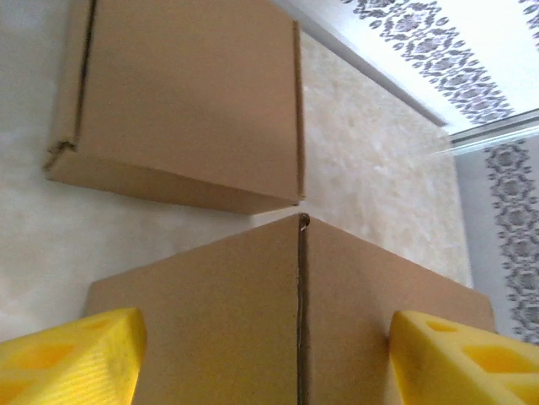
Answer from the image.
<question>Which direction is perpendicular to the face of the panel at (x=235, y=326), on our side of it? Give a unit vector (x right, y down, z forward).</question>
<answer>[-0.68, -0.37, -0.64]</answer>
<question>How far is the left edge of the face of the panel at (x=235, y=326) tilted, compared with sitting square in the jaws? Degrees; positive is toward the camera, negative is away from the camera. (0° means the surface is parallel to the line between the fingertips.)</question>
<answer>-43</answer>
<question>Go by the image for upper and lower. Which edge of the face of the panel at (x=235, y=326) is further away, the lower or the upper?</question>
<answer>Upper</answer>
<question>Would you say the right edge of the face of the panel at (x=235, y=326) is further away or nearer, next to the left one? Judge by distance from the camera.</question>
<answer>Nearer</answer>
